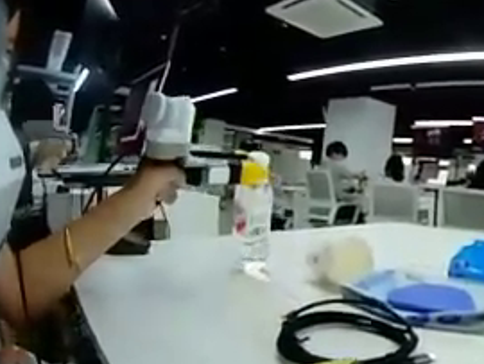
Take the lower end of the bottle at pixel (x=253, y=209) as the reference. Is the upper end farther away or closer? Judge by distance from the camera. Closer.
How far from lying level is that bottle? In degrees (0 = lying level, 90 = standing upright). 77°.
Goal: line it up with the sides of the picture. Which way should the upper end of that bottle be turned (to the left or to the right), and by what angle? 0°.
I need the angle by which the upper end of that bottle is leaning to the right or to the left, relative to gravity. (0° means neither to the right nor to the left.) Left by 1°.
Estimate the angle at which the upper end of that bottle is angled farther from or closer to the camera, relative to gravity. Closer by 13°.
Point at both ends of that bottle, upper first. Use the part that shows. (x=255, y=151) and (x=255, y=268)
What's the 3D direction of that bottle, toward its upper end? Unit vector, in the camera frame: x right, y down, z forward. [0.03, -0.97, -0.24]
